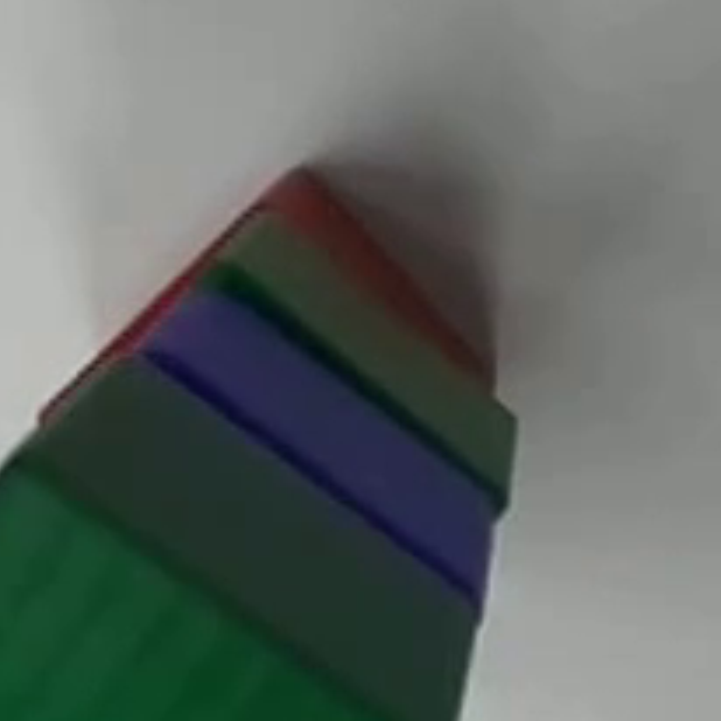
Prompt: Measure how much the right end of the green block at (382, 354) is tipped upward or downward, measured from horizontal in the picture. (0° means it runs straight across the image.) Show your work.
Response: Ends: right (528, 473); left (233, 233)
Result: 39 degrees downward

